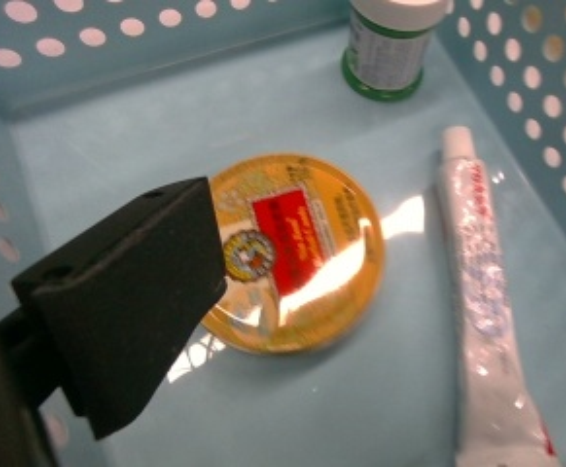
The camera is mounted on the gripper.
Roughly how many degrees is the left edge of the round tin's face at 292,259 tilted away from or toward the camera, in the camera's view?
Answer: away by 6 degrees
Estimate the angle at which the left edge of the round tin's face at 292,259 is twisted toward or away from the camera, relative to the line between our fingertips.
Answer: toward by 8 degrees
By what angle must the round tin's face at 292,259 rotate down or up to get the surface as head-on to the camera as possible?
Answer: turn it down by 14 degrees
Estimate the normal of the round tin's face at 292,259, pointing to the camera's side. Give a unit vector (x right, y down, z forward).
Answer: [-0.11, -0.30, -0.95]
